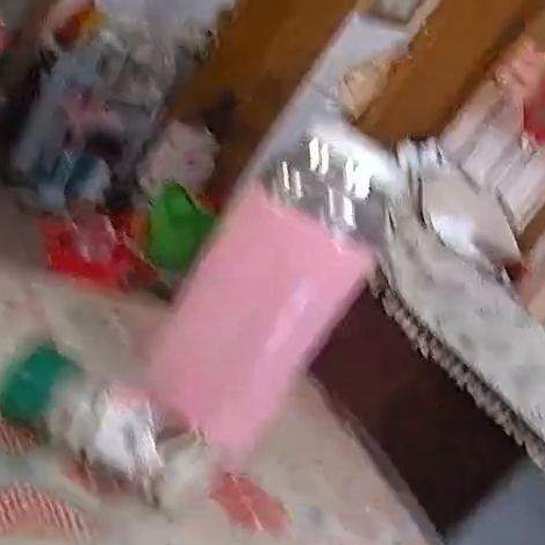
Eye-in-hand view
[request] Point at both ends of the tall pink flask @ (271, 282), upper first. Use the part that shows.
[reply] (364, 138) and (182, 431)
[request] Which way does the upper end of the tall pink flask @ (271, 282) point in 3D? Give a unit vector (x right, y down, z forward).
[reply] [0.50, -0.85, -0.13]
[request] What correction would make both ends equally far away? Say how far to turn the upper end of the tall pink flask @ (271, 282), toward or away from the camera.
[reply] turn it away from the camera by 9 degrees
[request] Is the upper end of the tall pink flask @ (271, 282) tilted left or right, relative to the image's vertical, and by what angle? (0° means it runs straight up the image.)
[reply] right by 32 degrees
